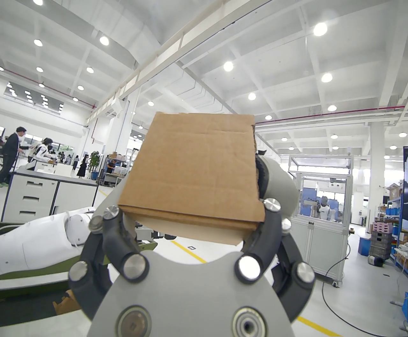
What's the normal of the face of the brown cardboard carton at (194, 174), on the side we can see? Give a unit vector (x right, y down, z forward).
(-0.04, -0.52, -0.85)
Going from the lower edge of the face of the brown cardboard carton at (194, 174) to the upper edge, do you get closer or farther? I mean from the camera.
Farther.
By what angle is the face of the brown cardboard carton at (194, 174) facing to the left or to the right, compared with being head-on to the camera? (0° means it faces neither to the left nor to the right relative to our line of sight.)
6 degrees left.
